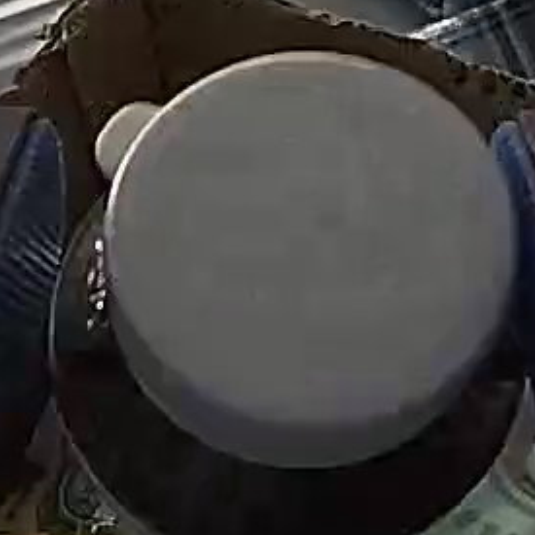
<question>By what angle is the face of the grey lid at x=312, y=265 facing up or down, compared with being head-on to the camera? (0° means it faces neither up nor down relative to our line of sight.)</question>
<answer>12° up.</answer>
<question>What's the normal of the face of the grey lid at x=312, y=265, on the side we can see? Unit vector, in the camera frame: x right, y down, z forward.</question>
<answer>[-0.02, -0.21, -0.98]</answer>
